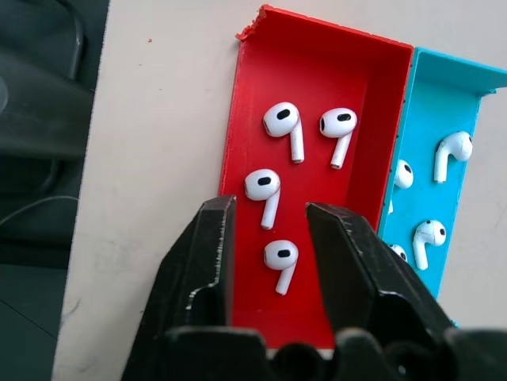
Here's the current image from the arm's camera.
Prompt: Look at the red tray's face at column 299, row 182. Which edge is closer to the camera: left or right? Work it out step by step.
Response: Normal (right, down, forward): [0.18, 0.13, -0.98]
Result: left

